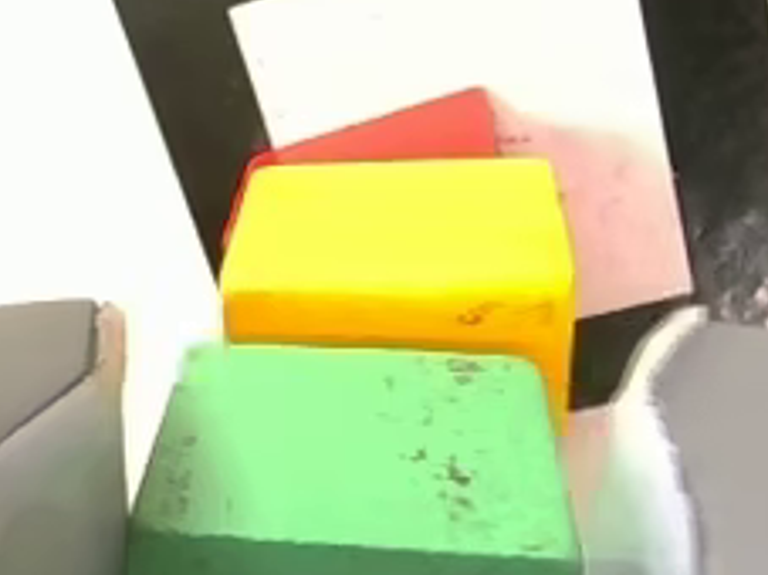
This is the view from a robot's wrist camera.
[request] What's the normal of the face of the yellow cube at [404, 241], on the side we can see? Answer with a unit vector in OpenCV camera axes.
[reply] x=-0.02, y=-0.88, z=-0.48
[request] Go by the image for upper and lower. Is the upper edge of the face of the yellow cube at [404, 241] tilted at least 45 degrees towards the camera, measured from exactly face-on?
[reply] no
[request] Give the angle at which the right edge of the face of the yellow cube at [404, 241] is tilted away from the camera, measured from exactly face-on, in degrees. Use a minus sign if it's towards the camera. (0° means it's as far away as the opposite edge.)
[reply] -2
